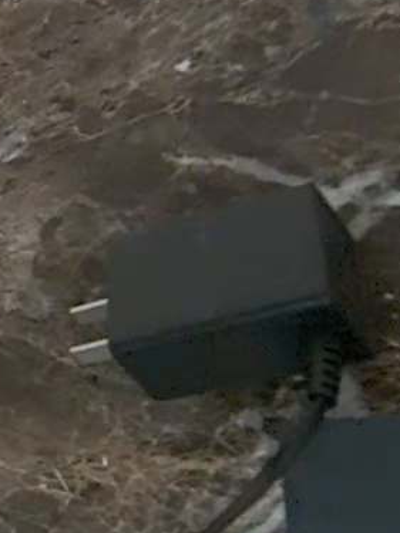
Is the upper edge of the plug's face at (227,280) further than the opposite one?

yes

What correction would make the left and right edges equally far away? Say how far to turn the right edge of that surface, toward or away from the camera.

turn it away from the camera by 24°

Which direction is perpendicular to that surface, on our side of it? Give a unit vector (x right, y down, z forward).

x=-0.41, y=-0.34, z=-0.85

